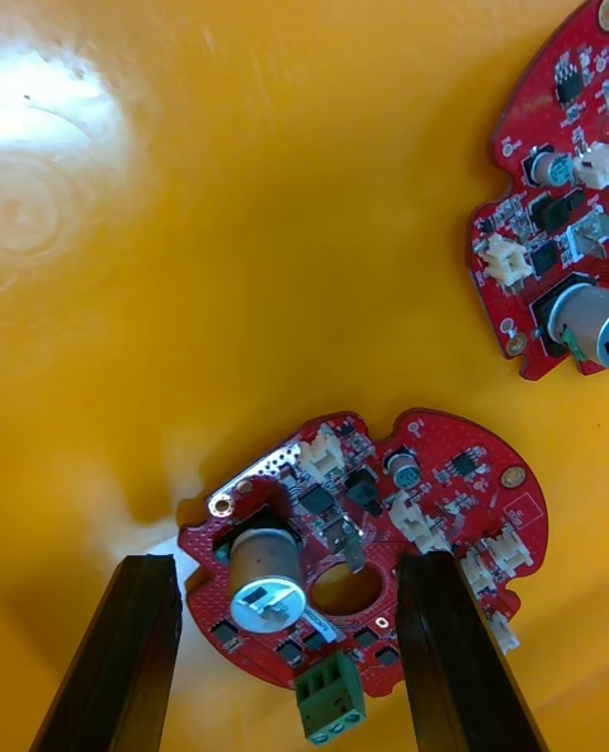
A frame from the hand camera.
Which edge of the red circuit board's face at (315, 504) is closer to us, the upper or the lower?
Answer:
The upper edge.
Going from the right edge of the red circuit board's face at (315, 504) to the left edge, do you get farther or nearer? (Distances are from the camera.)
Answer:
Nearer.
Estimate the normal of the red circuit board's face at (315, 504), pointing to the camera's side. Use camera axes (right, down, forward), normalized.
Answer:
x=0.12, y=0.41, z=-0.90
